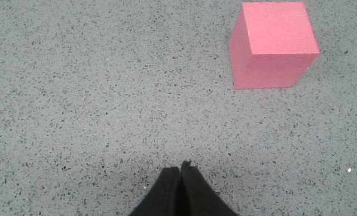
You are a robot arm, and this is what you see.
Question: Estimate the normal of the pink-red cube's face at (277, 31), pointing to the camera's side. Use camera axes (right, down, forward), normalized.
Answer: (0.04, -0.43, -0.90)

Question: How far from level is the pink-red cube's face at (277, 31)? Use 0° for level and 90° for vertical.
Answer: 1°

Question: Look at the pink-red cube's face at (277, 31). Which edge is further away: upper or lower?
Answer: upper

